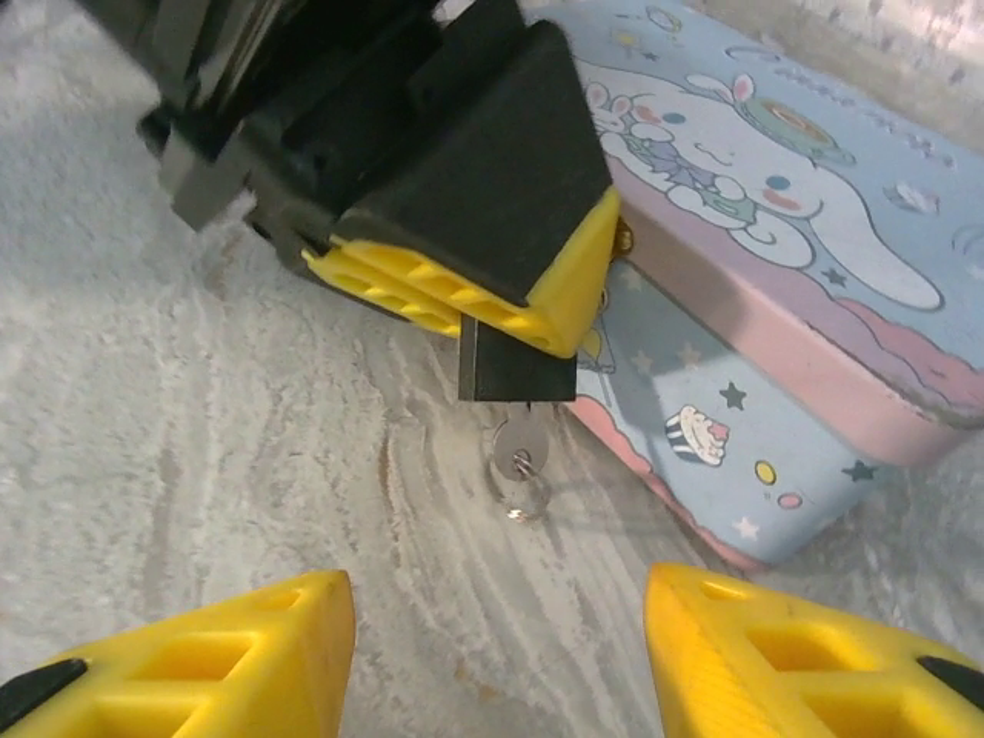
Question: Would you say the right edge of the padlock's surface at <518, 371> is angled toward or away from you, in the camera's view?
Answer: Away.

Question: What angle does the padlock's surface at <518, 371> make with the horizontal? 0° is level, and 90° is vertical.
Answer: 46°.

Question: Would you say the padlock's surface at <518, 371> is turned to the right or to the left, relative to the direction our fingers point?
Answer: Right.

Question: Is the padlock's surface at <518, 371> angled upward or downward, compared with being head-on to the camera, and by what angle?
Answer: 6° down.

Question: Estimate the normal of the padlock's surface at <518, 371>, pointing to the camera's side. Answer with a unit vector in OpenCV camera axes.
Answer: [0.46, 0.08, -0.88]

